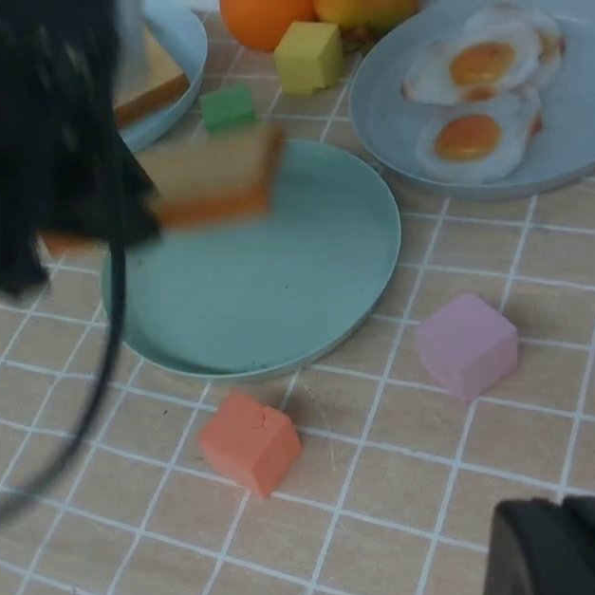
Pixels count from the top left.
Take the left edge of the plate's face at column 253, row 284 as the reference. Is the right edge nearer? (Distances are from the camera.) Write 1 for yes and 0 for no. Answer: 1
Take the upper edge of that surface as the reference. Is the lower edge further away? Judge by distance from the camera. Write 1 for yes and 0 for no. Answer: 0
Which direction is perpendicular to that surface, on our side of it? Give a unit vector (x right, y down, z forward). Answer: (-0.22, -0.61, -0.77)
